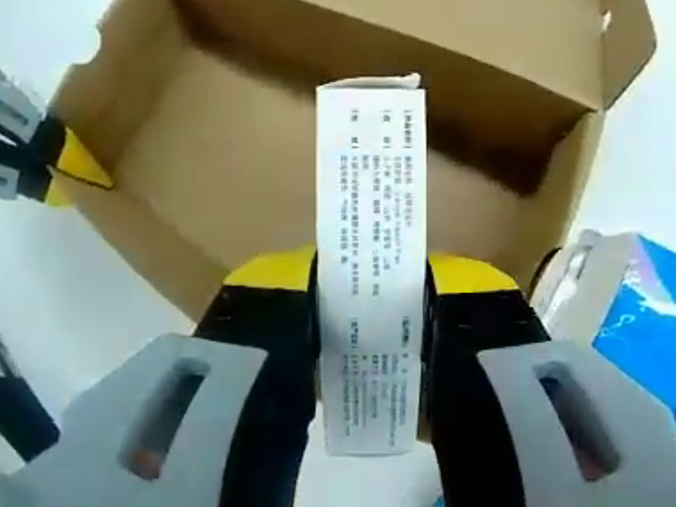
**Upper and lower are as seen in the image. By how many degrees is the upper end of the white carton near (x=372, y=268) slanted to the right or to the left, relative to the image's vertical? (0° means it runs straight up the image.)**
0°

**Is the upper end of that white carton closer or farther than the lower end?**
closer

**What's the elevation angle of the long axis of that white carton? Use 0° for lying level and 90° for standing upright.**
23°

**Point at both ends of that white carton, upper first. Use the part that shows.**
(x=371, y=75) and (x=370, y=455)

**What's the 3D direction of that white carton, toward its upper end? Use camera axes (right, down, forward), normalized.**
x=-0.01, y=-0.94, z=-0.34

